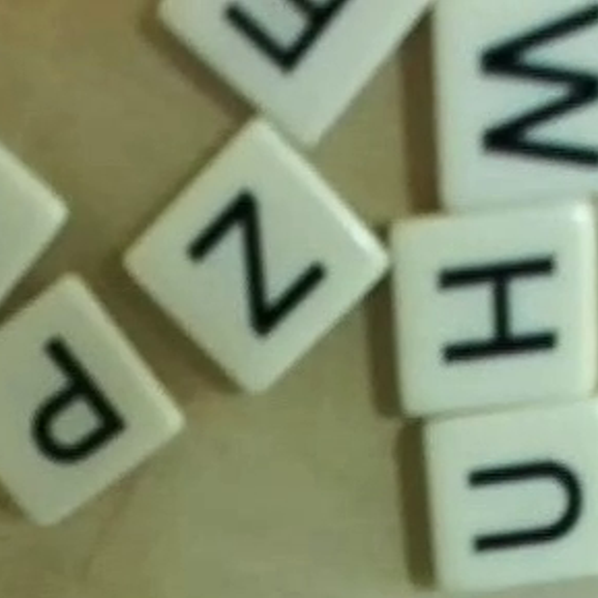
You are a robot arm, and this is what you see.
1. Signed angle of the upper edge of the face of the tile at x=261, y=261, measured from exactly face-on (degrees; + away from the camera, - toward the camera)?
-8
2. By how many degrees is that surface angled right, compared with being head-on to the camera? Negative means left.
1
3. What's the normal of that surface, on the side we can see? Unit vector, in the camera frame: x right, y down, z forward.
(0.03, 0.16, -0.99)
